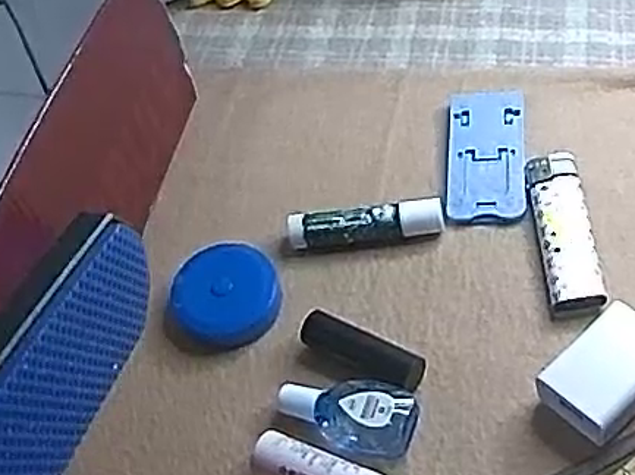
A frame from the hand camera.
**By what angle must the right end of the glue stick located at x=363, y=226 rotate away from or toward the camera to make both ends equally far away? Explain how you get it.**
Ends: right x=443, y=215; left x=284, y=236
Axis, left to right (right, down, forward): x=0.98, y=-0.13, z=-0.17
Result: turn it away from the camera by 7°

